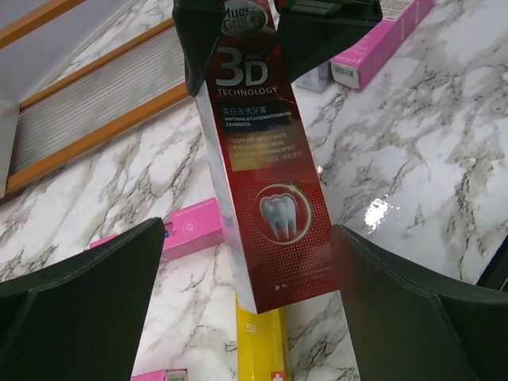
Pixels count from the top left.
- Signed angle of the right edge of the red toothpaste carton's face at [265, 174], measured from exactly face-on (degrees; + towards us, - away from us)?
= -16
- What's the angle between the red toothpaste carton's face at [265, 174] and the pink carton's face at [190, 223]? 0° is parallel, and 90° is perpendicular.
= 31 degrees
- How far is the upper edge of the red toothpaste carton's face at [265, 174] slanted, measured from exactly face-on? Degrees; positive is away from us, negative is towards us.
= 20
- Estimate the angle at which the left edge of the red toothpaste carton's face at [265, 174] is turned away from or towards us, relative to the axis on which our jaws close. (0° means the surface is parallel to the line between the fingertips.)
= 14 degrees towards us
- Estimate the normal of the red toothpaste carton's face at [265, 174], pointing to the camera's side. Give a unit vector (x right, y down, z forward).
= x=0.23, y=-0.29, z=-0.93
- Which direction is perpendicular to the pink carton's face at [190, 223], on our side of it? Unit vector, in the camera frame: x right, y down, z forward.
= x=-0.29, y=-0.42, z=-0.86
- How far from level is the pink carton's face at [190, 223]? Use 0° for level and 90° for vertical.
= 2 degrees
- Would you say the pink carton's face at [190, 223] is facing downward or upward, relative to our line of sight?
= upward
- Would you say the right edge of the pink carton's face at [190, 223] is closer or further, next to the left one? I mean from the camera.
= closer
